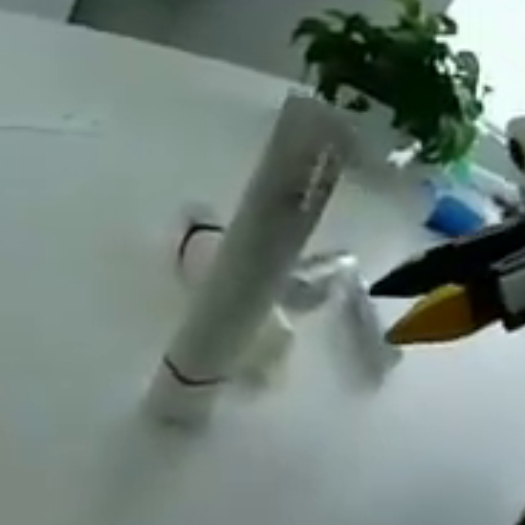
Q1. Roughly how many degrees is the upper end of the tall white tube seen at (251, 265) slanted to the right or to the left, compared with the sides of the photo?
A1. right by 28°

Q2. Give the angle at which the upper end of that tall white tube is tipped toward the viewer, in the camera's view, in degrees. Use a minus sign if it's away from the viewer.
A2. 24

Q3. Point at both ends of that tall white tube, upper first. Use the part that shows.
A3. (332, 106) and (165, 422)

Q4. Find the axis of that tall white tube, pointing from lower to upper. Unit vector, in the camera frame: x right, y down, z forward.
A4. x=0.44, y=-0.82, z=-0.37

